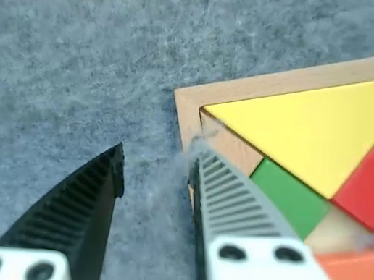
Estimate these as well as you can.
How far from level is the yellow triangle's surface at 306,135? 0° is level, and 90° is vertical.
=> 2°.
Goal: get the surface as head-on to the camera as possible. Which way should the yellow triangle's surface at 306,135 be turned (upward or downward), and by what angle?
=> Turn it 6° upward.
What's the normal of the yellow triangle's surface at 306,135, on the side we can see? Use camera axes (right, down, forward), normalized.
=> x=0.05, y=0.12, z=-0.99
